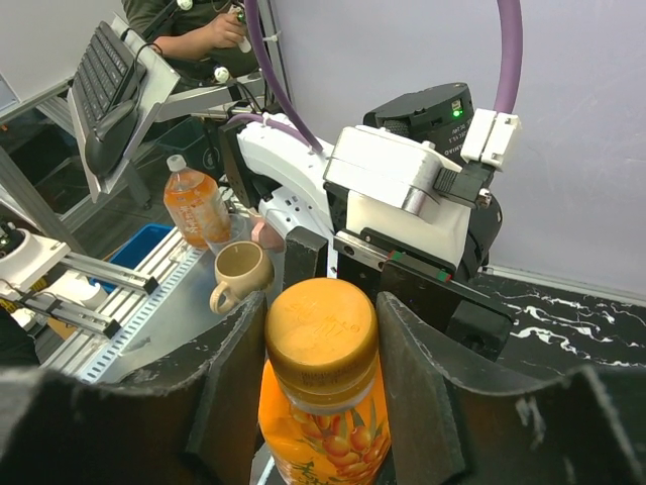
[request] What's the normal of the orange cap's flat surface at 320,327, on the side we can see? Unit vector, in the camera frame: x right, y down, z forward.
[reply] x=-0.10, y=-0.71, z=-0.70
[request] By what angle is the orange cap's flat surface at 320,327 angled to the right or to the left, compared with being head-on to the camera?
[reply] 7° to the left
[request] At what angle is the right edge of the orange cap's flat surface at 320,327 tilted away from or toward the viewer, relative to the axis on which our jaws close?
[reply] 5° toward the viewer
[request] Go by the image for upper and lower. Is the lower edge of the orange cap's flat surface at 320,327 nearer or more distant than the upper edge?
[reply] Nearer
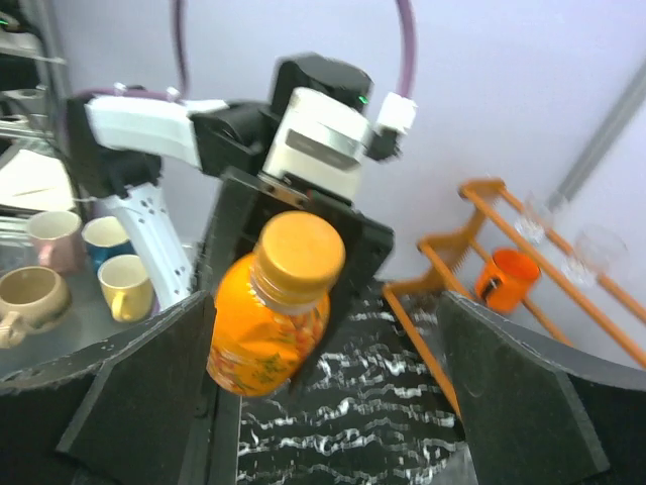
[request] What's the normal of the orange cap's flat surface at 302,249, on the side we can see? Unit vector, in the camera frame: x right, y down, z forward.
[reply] x=0.27, y=-0.60, z=-0.75
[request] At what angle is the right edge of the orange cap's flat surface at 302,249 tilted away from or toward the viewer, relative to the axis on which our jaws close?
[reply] 17° away from the viewer
